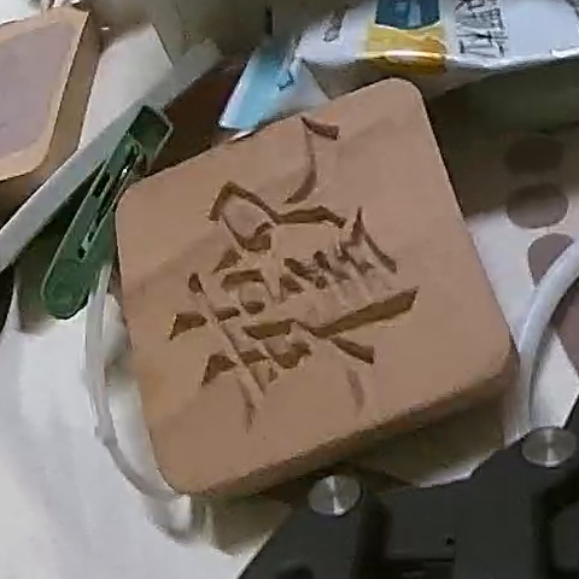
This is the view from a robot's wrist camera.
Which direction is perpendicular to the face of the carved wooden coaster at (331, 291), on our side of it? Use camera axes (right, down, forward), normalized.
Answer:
x=-0.40, y=-0.34, z=-0.85
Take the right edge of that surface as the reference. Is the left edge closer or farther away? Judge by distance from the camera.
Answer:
farther away
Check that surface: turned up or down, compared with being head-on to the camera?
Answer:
up
